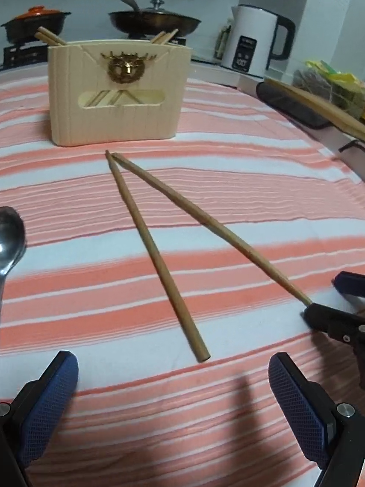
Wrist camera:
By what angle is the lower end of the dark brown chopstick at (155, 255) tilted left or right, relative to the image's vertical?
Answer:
right by 26 degrees
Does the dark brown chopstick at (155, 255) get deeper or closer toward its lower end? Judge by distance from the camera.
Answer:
closer
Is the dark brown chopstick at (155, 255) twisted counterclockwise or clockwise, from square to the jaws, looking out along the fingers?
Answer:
counterclockwise
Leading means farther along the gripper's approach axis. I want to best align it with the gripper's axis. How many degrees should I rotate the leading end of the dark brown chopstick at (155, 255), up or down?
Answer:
turn it down by 42 degrees
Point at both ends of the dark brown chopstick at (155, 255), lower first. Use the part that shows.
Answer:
(205, 360) and (105, 151)
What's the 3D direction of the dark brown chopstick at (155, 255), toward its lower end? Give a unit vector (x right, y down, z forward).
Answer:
x=0.40, y=0.70, z=-0.59
